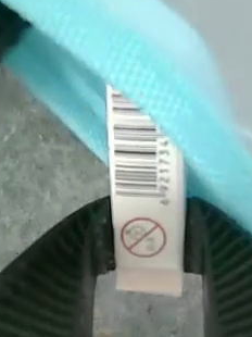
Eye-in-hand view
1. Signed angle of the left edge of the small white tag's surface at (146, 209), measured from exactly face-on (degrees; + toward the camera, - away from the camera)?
-5
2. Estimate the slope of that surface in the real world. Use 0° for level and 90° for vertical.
2°
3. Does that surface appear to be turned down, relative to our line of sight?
yes
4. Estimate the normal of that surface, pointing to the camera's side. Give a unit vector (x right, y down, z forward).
x=-0.12, y=0.42, z=-0.90
